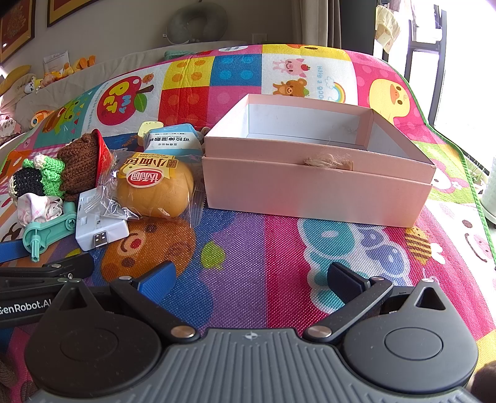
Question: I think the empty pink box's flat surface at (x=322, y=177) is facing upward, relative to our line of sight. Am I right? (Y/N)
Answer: N

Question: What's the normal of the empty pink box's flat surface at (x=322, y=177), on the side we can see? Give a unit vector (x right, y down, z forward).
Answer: [-0.19, 0.53, -0.82]

